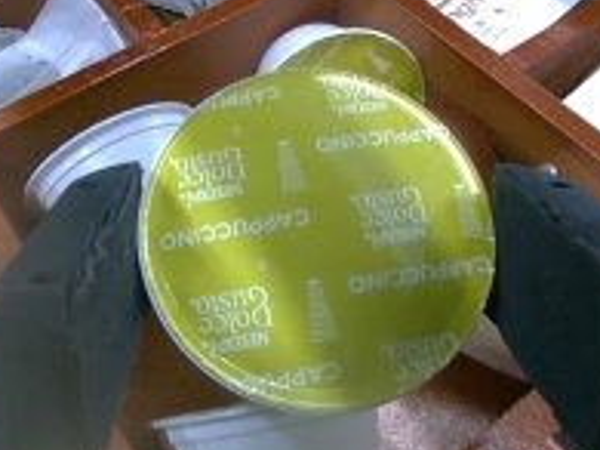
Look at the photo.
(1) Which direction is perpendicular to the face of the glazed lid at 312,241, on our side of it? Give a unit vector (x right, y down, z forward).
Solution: [0.02, -0.22, -0.97]
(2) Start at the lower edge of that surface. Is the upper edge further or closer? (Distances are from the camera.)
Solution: further
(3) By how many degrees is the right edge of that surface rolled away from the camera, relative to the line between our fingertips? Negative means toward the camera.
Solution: -3
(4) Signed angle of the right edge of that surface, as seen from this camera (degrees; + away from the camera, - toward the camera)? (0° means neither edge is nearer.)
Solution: 2
